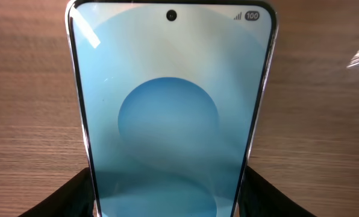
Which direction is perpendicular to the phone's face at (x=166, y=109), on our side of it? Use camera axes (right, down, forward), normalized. [0.05, 0.34, -0.94]
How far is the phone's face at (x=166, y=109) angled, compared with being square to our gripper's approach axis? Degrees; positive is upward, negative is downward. 6
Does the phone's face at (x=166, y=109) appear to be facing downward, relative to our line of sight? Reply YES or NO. YES
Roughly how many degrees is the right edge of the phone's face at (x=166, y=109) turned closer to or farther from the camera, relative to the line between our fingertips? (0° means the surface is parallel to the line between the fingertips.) 0 deg
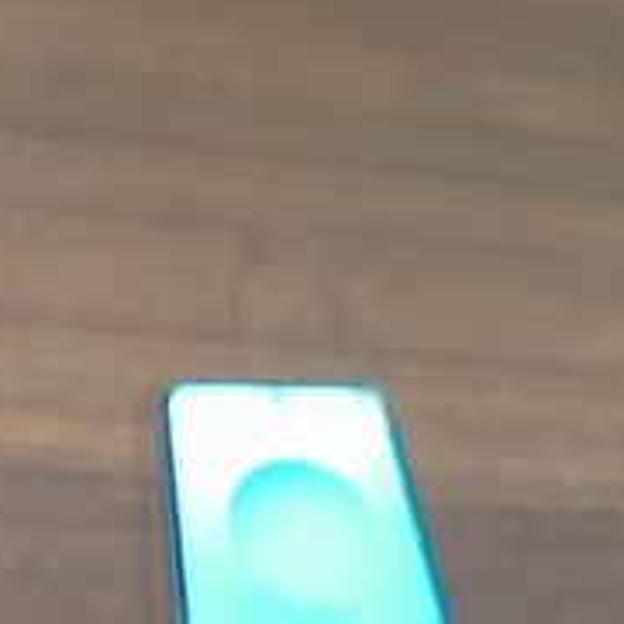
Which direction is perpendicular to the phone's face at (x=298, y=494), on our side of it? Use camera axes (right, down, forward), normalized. [0.25, -0.68, -0.69]
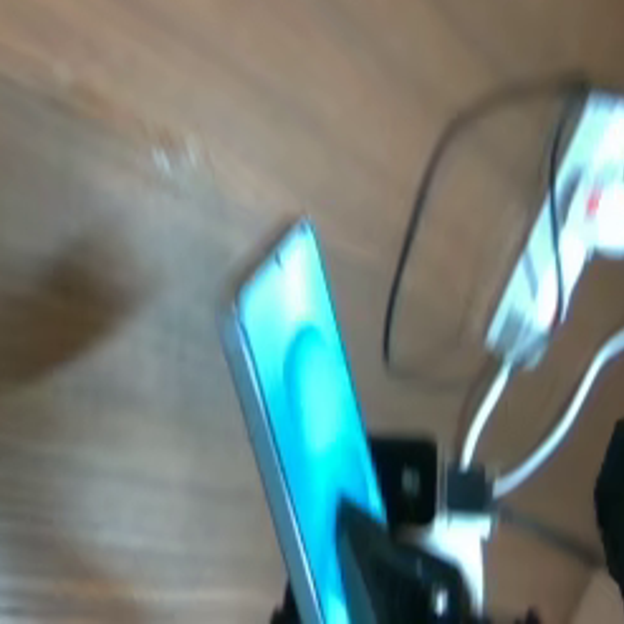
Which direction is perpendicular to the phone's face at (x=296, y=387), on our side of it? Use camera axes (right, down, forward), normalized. [0.84, -0.02, -0.53]
